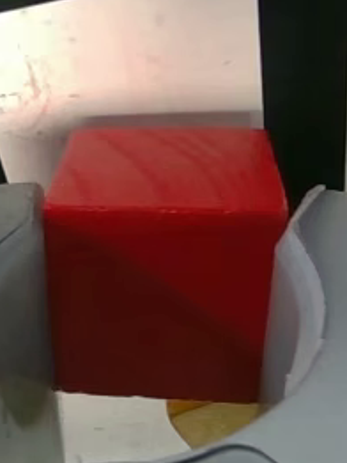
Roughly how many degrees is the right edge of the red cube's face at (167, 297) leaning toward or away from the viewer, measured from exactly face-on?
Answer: 1 deg toward the viewer
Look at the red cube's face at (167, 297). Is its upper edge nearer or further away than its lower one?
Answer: Nearer
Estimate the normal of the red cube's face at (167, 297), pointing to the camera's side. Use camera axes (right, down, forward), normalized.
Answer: x=-0.01, y=0.42, z=-0.91
